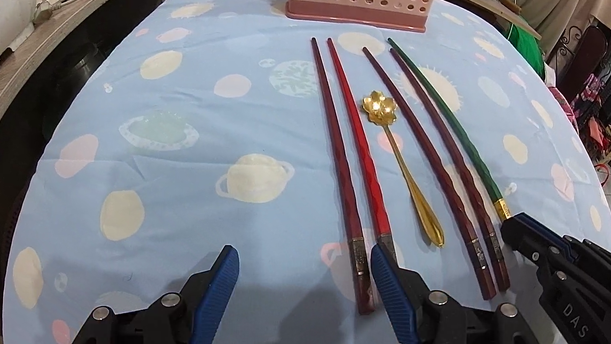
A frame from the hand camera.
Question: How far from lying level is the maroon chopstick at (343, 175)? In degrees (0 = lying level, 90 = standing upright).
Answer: 0°

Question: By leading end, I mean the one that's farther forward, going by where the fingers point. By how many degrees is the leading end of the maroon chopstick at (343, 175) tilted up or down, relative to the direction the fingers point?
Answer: up by 45°

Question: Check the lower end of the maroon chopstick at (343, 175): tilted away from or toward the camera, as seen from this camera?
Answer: toward

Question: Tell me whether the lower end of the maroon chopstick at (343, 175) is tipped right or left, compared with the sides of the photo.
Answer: right

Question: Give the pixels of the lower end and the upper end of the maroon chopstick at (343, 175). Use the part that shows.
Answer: (366, 314) and (312, 38)

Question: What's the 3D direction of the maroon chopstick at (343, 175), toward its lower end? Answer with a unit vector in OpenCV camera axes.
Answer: x=0.09, y=0.85, z=-0.52

